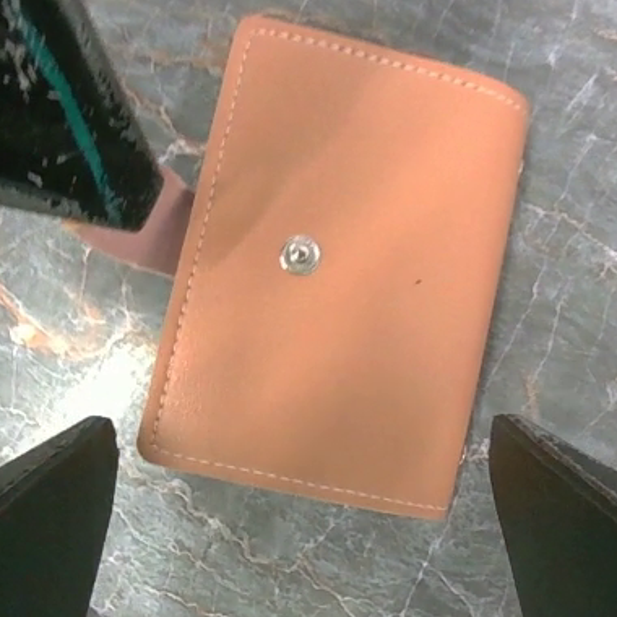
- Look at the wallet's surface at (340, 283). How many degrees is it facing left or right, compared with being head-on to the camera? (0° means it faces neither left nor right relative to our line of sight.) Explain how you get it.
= Normal (right, down, forward): [0.17, -0.12, -0.98]
Result: 12 degrees right
